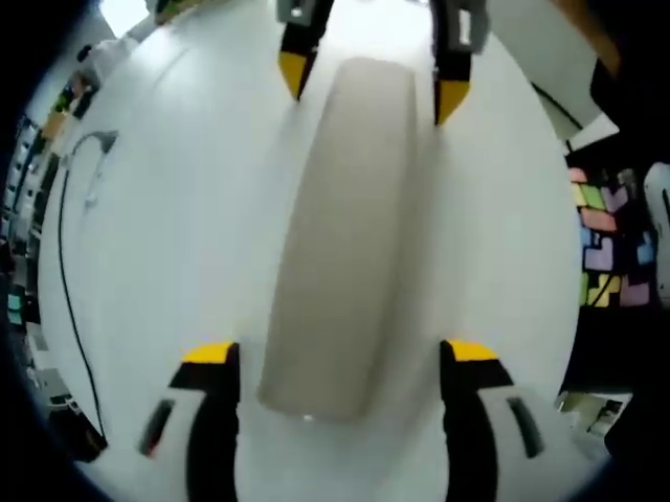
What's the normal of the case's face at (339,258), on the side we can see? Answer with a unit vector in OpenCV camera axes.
[0.00, -0.14, -0.99]
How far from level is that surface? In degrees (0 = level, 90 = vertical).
1 degree
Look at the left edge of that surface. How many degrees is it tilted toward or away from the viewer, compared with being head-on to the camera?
1 degree toward the viewer
